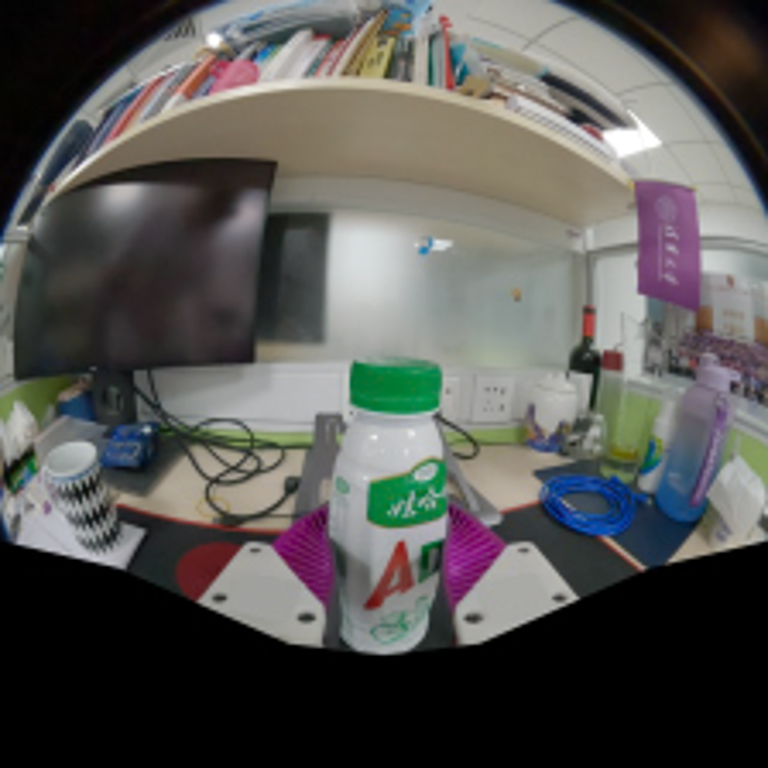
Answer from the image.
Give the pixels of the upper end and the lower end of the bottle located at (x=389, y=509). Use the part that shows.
(x=393, y=358) and (x=384, y=653)
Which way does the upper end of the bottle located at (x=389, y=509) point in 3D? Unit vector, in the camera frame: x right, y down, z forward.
[0.02, -1.00, -0.02]
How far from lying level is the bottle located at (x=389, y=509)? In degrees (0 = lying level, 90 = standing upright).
80°.
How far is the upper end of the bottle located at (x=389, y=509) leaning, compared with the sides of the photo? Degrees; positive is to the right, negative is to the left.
2
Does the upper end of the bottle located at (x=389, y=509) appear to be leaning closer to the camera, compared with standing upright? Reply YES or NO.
NO
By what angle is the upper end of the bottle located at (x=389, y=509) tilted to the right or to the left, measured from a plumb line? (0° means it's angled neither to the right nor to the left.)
2° left.
